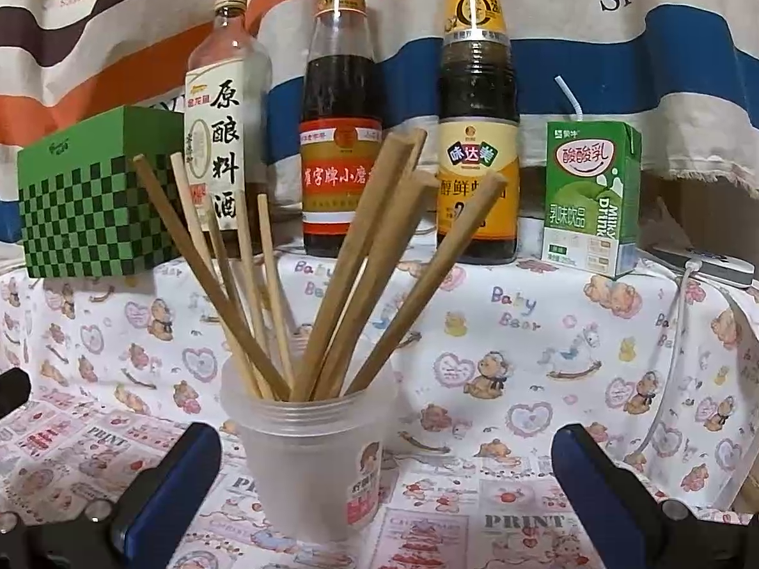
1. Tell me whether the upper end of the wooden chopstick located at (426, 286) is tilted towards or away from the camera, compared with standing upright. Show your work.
Ends: upper (499, 174); lower (351, 397)
Axis, lower to upper (right, down, forward): (0.41, -0.72, -0.56)
Up: (0.00, -0.98, -0.21)
Result: towards
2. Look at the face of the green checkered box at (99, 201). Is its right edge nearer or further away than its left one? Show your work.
Normal (right, down, forward): (-0.12, 0.28, -0.95)
Result: nearer
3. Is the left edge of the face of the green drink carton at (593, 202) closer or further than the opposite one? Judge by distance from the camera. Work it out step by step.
Normal (right, down, forward): (-0.83, 0.12, -0.55)
Result: further
